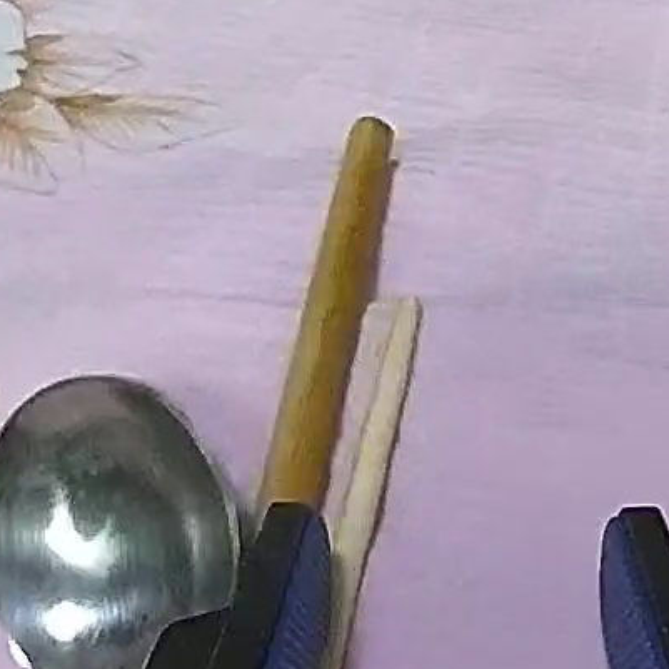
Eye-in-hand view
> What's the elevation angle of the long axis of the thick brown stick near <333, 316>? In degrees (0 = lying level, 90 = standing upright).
2 degrees.
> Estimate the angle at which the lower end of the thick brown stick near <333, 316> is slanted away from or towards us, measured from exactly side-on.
43 degrees towards.
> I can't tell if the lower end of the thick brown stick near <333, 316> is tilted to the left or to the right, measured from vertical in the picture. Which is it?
Left.
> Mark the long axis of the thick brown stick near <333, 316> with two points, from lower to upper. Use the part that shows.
<289, 513> and <380, 119>
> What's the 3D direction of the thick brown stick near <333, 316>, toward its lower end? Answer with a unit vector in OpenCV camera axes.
x=-0.17, y=0.75, z=-0.64
